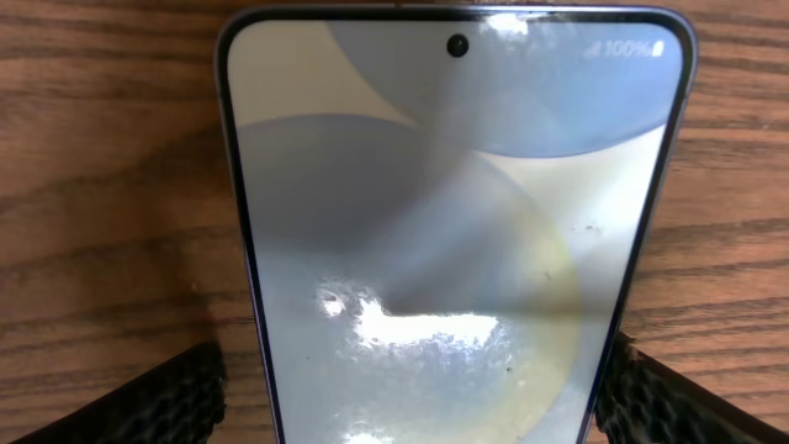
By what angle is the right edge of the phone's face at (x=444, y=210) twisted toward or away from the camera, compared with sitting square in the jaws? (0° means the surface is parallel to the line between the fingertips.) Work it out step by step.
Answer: Normal (right, down, forward): [0.01, 0.39, -0.92]
Line between the fingertips: [1.00, 0.01, 0.00]
Result: 1 degree away.
